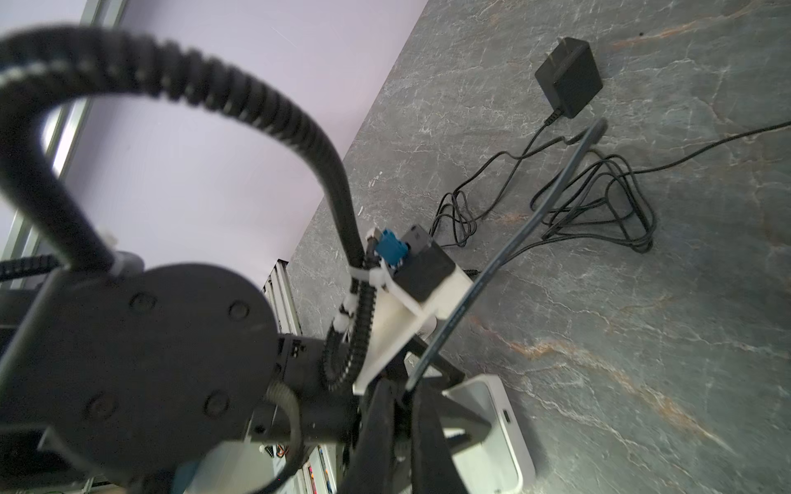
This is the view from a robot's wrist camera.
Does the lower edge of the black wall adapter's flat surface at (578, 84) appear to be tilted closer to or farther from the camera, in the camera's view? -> Farther.
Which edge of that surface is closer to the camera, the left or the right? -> Left.
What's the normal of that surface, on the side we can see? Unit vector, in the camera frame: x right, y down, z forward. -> x=0.32, y=0.65, z=-0.69
